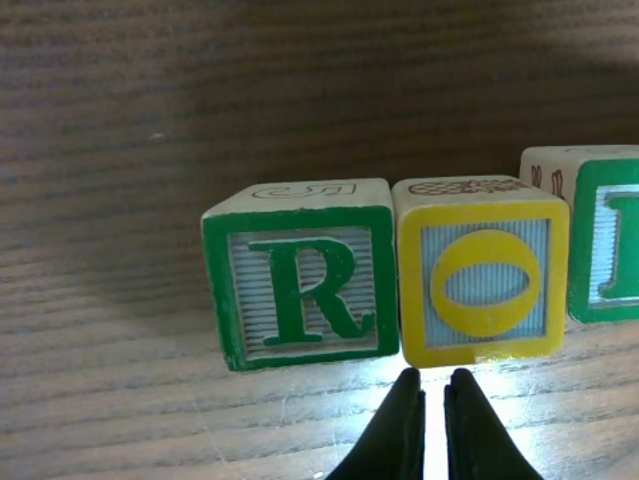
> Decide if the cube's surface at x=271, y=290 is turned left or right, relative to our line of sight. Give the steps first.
Normal (right, down, forward): [-0.10, 0.28, -0.95]
Result: left
